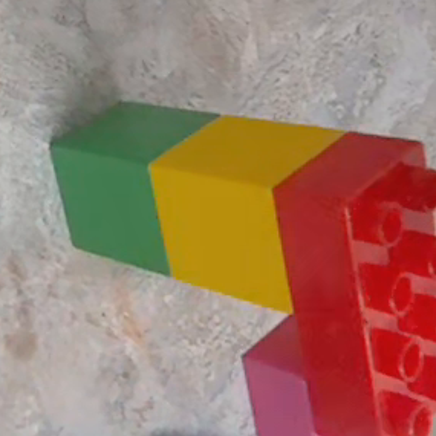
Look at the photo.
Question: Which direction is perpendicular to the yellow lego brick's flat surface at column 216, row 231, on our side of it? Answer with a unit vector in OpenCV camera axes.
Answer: (-0.56, 0.42, -0.71)

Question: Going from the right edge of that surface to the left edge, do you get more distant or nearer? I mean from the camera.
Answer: more distant

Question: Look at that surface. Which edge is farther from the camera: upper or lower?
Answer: the lower edge

